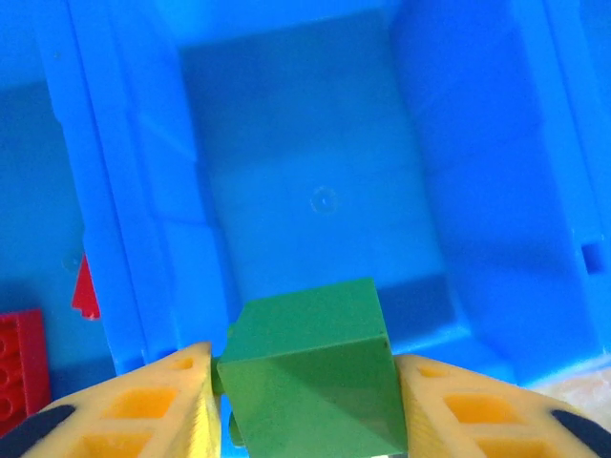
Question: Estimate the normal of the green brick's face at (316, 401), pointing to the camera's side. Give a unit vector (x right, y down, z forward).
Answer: [-0.03, 0.25, -0.97]

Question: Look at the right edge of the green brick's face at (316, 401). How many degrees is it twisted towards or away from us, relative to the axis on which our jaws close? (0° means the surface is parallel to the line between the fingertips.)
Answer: Towards us by 1°.

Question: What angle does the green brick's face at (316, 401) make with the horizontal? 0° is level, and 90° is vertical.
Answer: 16°.

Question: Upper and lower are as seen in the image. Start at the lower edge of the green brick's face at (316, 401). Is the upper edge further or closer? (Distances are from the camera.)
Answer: Closer.

